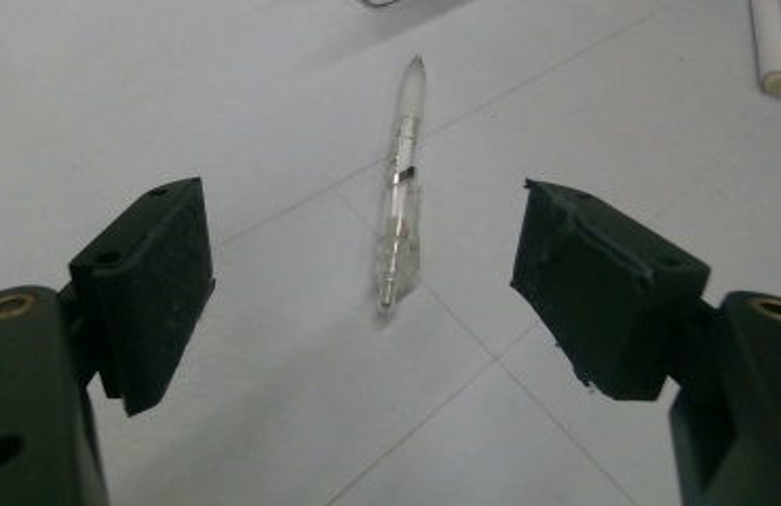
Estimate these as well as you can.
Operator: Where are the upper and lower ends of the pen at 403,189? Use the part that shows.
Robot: 413,57 and 393,312
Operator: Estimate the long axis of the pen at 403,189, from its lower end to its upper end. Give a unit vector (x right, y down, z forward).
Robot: x=0.08, y=-0.83, z=0.56
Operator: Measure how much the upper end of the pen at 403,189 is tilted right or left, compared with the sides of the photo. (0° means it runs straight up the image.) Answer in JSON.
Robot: {"direction": "right", "degrees": 5}
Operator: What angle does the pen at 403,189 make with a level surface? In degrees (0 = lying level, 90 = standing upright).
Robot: 0°
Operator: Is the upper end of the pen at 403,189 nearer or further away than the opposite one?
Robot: Further away
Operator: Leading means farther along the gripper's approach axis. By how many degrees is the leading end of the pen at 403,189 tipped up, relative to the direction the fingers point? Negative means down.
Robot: 39
